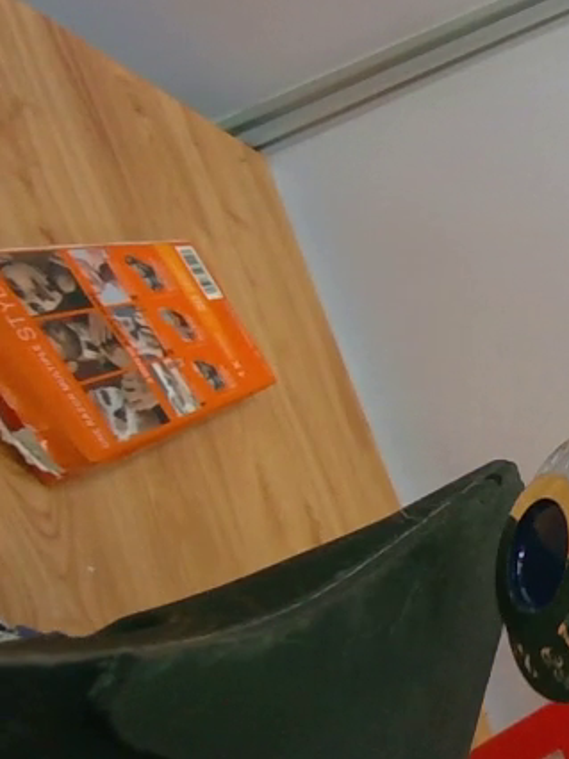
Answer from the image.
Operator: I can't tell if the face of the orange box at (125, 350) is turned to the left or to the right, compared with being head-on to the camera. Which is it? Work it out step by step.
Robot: Normal (right, down, forward): (0.80, -0.41, -0.44)
Result: right
